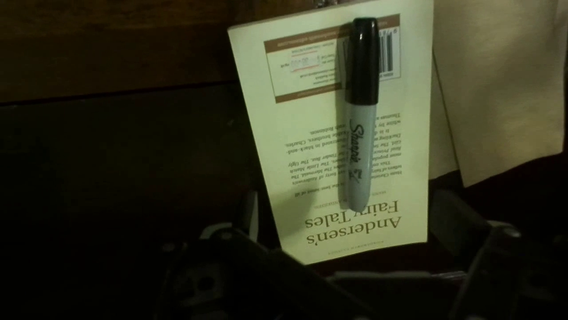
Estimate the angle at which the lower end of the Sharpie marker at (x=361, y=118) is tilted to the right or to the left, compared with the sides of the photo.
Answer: 2° to the left.
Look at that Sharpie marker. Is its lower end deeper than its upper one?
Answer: Yes.
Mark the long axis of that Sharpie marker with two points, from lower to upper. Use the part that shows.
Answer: (x=359, y=212) and (x=365, y=17)
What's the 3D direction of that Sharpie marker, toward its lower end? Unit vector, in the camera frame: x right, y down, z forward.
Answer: [0.08, 0.89, 0.44]
